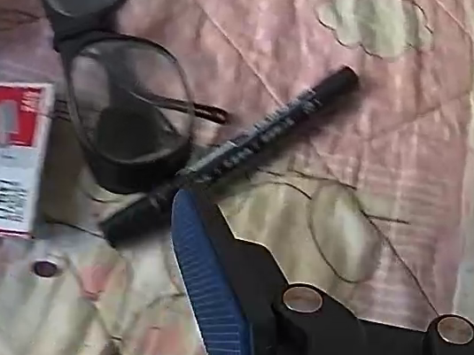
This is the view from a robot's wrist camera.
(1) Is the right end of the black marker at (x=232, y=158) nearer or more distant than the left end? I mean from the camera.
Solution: more distant
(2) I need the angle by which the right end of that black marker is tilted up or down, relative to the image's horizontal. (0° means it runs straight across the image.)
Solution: up by 32°
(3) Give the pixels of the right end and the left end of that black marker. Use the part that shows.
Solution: (x=358, y=75) and (x=101, y=234)
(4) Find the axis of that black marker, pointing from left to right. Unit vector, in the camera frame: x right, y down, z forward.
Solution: (0.82, -0.50, 0.28)
